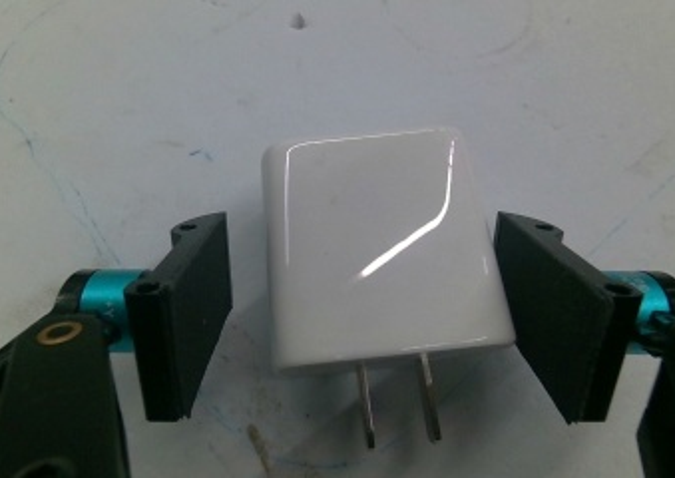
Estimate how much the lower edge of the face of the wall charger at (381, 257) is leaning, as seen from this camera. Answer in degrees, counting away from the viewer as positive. -18
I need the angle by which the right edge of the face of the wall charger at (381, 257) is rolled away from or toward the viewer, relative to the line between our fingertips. toward by 1°
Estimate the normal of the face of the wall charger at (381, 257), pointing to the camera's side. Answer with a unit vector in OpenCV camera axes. x=0.01, y=-0.36, z=-0.93
